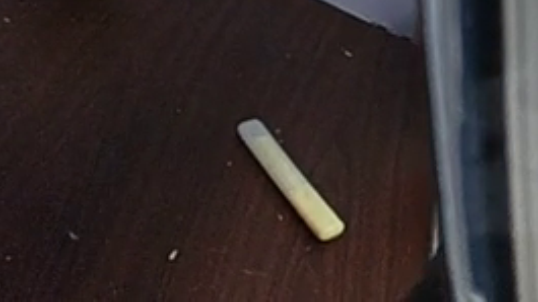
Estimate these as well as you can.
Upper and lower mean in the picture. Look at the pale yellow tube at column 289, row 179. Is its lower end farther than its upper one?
No
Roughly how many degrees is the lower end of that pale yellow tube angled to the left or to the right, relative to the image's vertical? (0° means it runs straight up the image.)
Right by 39°
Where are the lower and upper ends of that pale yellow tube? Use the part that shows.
column 337, row 236 and column 244, row 121
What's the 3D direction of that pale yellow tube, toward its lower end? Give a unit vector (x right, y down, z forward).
x=0.54, y=0.71, z=-0.45
